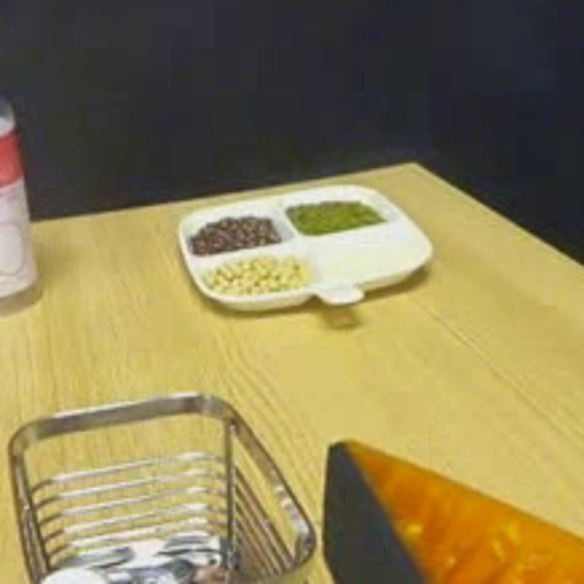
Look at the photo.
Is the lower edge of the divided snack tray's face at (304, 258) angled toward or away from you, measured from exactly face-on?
toward me
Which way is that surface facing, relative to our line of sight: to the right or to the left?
to the left
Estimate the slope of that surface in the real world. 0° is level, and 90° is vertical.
4°
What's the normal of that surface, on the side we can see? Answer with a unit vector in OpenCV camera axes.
[-0.09, -0.87, -0.49]
